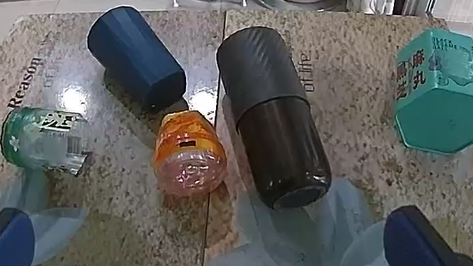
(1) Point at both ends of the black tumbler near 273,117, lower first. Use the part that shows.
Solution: 297,207 and 246,28
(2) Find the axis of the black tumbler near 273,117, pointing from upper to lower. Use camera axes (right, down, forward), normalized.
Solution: [0.20, 0.87, -0.44]
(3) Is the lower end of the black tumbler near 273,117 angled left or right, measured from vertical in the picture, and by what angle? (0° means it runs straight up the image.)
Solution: 16° right
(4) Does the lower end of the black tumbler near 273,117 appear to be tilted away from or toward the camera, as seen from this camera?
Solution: toward
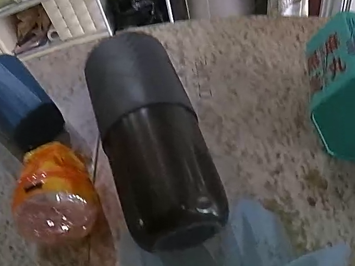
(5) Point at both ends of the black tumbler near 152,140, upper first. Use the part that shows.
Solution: 119,33 and 185,248
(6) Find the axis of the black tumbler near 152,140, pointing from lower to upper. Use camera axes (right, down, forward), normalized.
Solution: [-0.28, -0.82, 0.49]
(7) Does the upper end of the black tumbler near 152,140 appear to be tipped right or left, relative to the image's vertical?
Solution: left
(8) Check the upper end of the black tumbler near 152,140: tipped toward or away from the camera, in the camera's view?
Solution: away
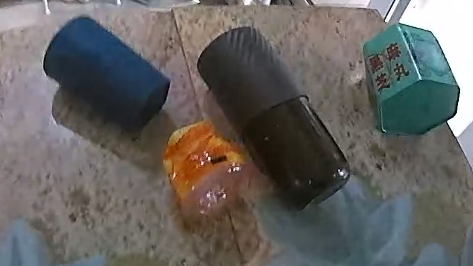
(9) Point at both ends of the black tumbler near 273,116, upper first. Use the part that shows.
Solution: 222,34 and 321,201
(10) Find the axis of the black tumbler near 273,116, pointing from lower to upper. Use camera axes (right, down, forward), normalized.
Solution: [-0.46, -0.83, 0.31]
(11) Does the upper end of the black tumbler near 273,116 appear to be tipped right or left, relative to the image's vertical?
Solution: left
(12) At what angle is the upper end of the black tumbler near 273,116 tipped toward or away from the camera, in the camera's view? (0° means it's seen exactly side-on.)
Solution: 18° away
